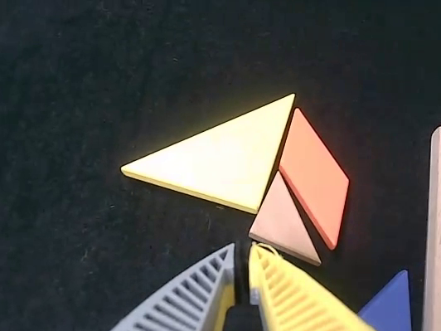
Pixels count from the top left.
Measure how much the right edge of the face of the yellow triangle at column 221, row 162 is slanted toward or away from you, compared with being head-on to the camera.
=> 4° toward me
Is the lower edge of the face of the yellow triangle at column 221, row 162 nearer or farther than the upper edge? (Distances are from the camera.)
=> nearer
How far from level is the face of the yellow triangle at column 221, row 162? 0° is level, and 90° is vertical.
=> 2°
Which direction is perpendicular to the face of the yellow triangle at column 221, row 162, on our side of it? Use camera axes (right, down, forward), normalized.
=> [-0.07, -0.45, -0.89]
